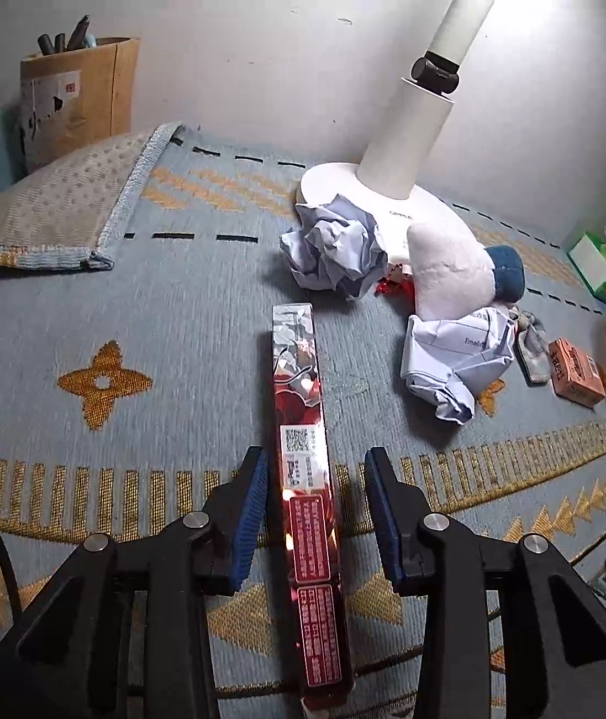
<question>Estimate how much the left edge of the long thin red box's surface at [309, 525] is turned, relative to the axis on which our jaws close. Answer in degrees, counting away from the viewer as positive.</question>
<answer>-4</answer>
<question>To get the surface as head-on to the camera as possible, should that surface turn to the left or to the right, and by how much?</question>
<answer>turn it left by 4 degrees</answer>
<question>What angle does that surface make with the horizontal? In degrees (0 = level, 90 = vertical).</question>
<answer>11 degrees</answer>
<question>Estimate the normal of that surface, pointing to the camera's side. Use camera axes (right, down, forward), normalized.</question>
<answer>x=0.06, y=-0.53, z=-0.85</answer>
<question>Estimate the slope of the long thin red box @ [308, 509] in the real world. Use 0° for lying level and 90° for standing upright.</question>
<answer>1 degree</answer>
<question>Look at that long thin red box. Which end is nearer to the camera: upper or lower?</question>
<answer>lower</answer>
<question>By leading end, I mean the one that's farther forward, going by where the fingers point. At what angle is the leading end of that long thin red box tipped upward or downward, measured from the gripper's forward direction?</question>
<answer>up by 45 degrees</answer>
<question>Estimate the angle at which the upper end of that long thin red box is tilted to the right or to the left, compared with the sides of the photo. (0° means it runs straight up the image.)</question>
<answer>left by 6 degrees</answer>
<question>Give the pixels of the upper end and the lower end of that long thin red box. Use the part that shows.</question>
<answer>[291, 304] and [330, 708]</answer>
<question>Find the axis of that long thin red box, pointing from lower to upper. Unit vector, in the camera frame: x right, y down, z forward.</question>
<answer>x=-0.08, y=-0.85, z=0.52</answer>
